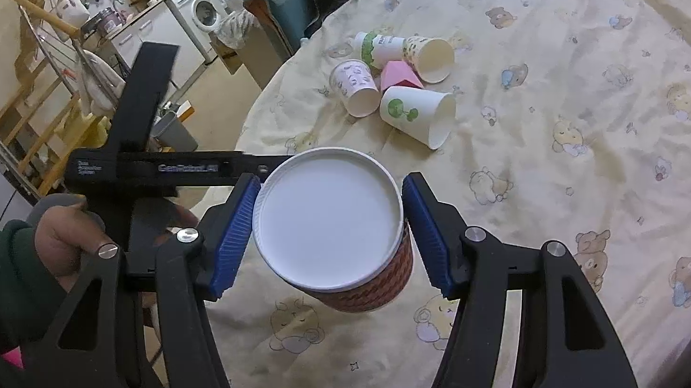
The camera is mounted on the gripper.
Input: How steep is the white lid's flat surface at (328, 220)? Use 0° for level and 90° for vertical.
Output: 21 degrees
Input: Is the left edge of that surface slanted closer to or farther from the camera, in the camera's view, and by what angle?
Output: 9 degrees farther from the camera
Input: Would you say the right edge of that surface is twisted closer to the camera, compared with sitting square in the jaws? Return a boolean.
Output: True
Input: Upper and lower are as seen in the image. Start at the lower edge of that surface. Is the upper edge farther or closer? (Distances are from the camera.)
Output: Farther
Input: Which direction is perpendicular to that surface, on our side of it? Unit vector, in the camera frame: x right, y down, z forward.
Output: [-0.10, -0.33, -0.94]
